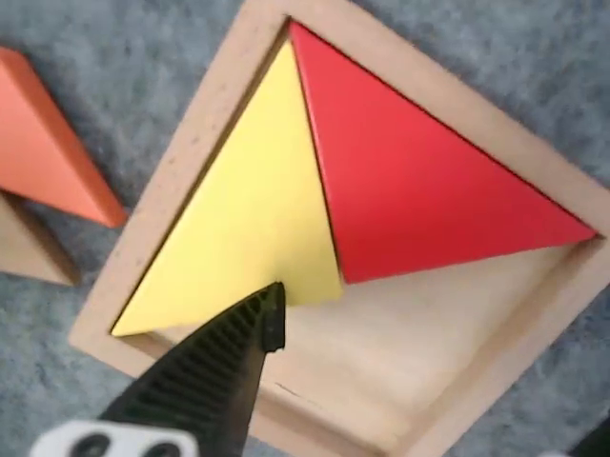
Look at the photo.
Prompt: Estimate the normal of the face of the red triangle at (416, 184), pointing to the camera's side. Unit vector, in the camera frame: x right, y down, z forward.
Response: (-0.04, 0.32, -0.95)

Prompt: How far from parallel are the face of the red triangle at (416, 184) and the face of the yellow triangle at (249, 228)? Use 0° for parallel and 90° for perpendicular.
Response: 2°

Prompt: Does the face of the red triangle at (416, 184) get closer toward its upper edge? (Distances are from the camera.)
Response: yes

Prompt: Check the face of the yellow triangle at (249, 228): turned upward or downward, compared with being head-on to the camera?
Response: down

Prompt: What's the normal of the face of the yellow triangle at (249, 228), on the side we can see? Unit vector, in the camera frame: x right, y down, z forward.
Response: (-0.05, 0.35, -0.94)

